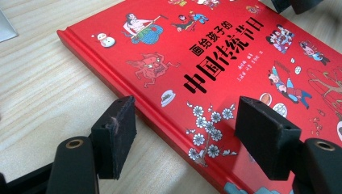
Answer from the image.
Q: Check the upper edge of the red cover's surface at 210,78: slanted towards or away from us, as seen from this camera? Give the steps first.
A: Normal (right, down, forward): x=0.17, y=-0.45, z=-0.88
Result: Away from us
